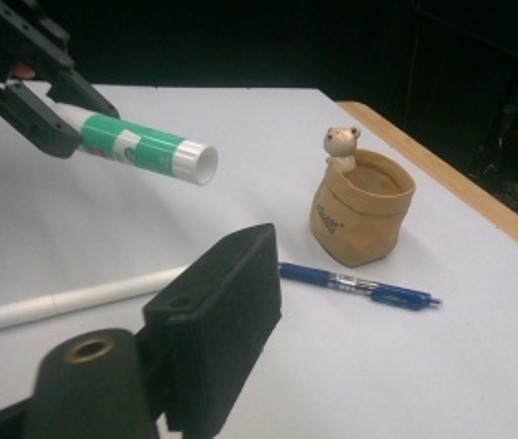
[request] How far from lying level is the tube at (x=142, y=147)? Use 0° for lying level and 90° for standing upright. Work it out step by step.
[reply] Ends: right (x=215, y=172); left (x=52, y=116)
Axis, left to right (right, down, forward): x=0.89, y=0.32, z=-0.33
Up: x=0.11, y=-0.79, z=-0.60
Result: 2 degrees.
